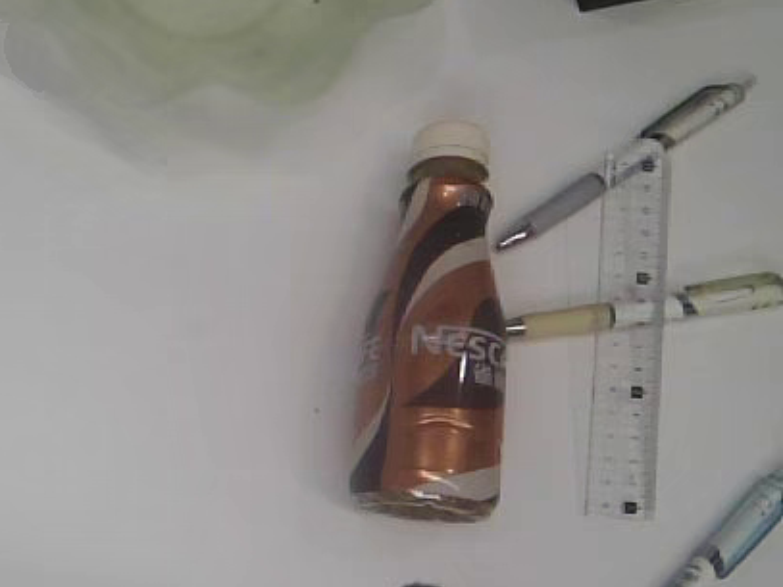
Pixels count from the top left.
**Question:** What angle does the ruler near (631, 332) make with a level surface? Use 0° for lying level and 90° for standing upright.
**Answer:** 1°

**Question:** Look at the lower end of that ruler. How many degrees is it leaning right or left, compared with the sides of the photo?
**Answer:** left by 4°

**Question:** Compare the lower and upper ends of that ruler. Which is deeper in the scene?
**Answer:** upper

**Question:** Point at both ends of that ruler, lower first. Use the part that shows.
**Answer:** (618, 518) and (644, 139)

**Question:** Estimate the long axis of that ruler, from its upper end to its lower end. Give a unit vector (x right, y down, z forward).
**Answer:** [-0.09, 0.95, -0.31]

